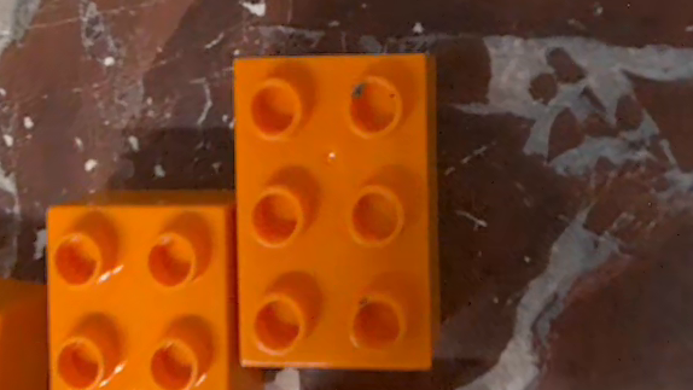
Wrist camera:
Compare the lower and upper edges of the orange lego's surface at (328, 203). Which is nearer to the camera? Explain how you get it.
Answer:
Normal (right, down, forward): x=-0.22, y=0.15, z=-0.96
Result: The upper edge.
